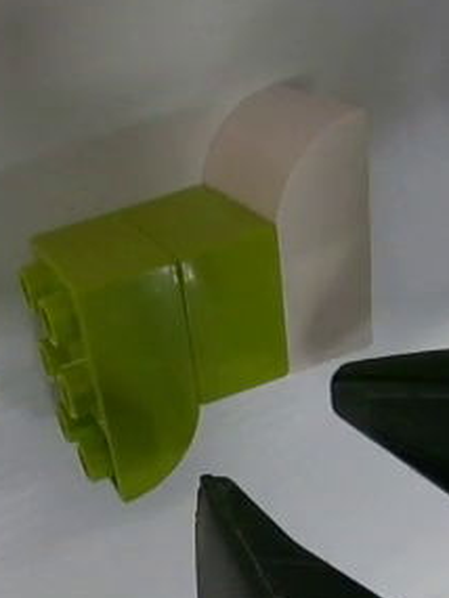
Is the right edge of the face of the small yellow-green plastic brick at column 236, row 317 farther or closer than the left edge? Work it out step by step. Normal (right, down, forward): (0.43, 0.33, -0.84)
Result: farther
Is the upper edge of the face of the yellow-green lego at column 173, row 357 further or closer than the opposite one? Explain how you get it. Normal (right, down, forward): (0.43, 0.33, -0.84)
Result: closer
